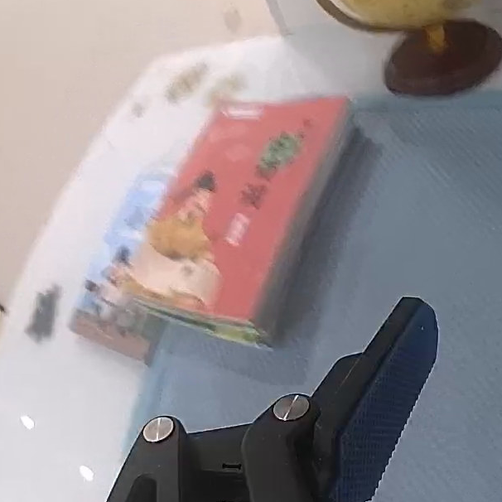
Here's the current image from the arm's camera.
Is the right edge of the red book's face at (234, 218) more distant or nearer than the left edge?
nearer
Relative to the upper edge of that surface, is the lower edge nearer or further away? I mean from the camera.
nearer
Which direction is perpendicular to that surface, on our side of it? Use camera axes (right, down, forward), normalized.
[-0.51, -0.54, -0.67]
